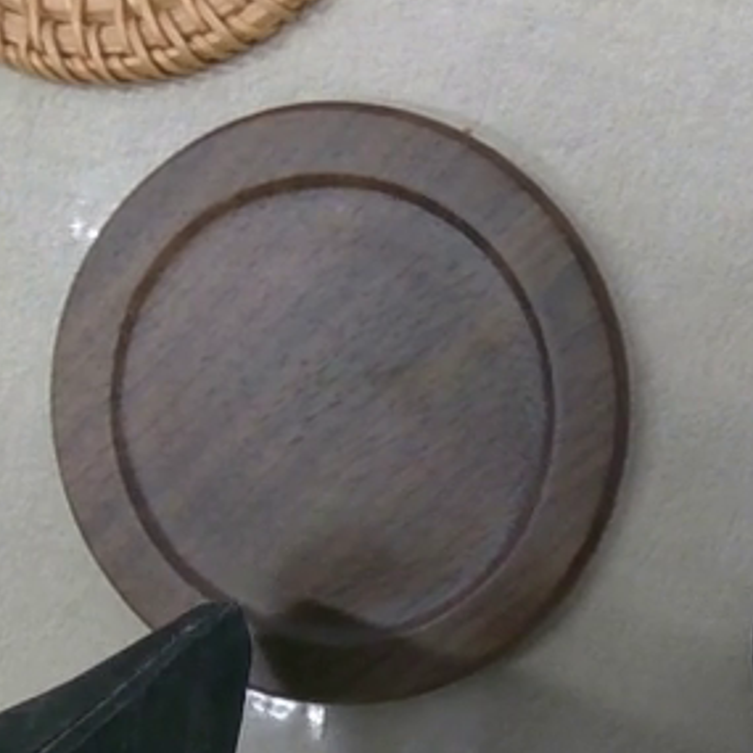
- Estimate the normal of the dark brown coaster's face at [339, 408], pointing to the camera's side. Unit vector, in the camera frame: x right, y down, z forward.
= (-0.31, -0.04, -0.95)
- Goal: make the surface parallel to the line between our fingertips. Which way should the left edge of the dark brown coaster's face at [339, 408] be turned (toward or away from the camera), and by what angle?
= Turn it 11 degrees toward the camera
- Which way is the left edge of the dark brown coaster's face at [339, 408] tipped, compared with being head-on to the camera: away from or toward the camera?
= Away
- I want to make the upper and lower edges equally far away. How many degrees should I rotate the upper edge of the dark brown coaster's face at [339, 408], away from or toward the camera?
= Turn it 1 degree toward the camera
